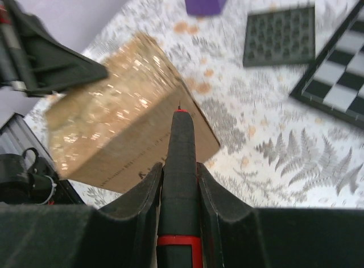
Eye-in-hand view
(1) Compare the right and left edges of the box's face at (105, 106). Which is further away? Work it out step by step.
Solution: Normal (right, down, forward): x=-0.30, y=-0.39, z=-0.87
Result: The left edge
